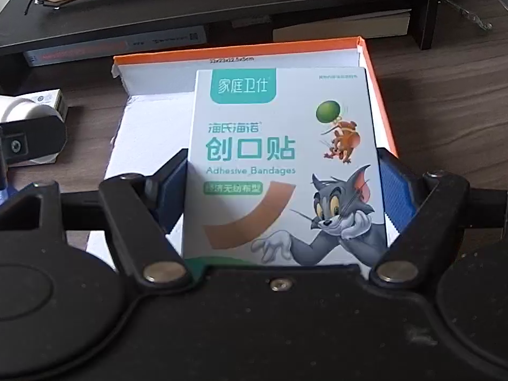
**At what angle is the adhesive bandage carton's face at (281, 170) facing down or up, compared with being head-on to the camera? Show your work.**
Normal (right, down, forward): x=-0.08, y=-0.29, z=-0.95
Result: up by 19 degrees

